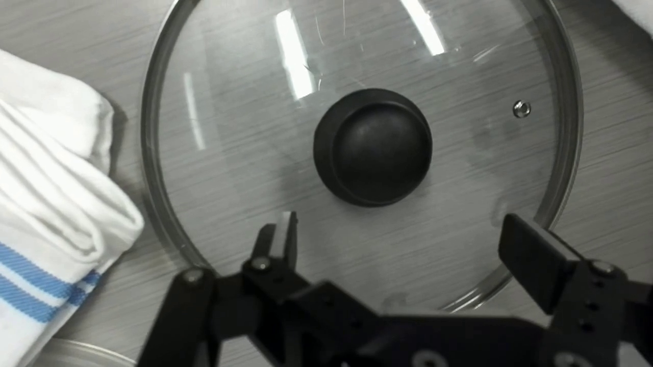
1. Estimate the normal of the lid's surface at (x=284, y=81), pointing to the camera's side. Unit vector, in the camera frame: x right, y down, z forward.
[0.03, 0.20, -0.98]
